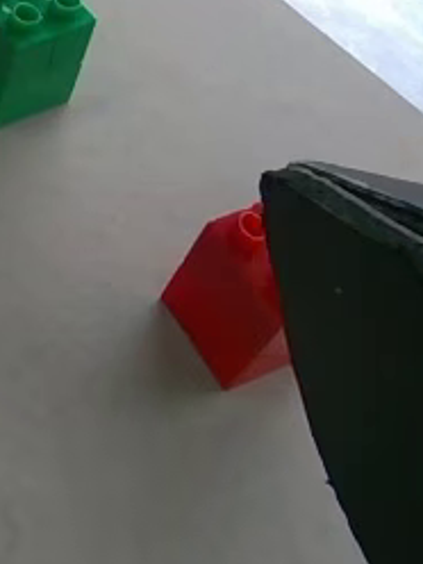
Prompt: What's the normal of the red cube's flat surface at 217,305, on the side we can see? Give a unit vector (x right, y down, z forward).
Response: [-0.72, 0.30, -0.63]

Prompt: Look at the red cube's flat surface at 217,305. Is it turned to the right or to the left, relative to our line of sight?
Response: Left.

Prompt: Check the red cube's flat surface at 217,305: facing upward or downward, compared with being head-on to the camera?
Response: Down.

